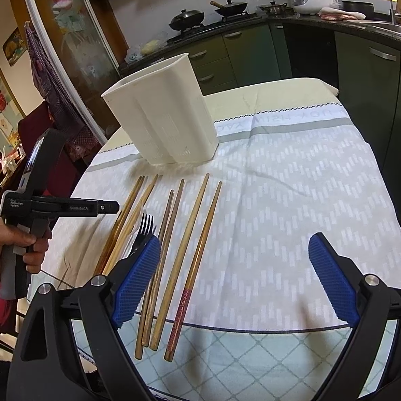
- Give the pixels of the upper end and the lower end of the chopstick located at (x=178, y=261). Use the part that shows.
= (x=208, y=172) and (x=152, y=349)
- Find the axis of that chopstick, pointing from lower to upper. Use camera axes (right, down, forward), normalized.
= x=0.28, y=-0.81, z=0.52
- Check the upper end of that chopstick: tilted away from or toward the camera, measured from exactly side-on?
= away
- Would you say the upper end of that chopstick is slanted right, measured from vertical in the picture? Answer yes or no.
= yes
